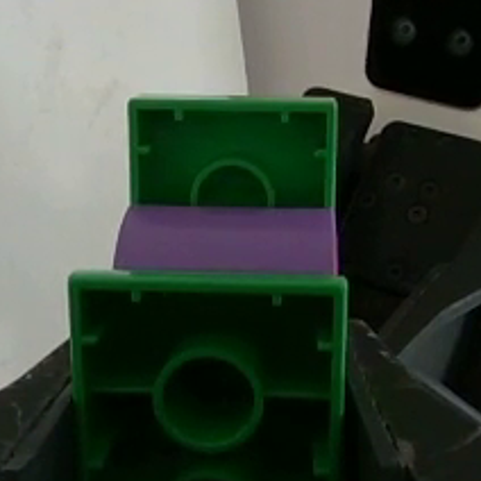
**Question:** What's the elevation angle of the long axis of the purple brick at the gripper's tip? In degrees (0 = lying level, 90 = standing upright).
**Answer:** 70 degrees

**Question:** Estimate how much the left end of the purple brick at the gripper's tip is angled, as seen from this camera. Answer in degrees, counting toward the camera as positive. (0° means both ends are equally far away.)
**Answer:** 1

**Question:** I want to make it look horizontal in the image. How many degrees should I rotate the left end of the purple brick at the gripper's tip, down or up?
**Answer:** turn it 1 degree down

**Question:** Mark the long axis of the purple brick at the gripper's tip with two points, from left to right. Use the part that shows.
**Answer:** (114,239) and (337,241)

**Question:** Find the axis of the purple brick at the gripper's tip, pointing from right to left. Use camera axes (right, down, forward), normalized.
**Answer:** (-1.00, -0.01, -0.03)

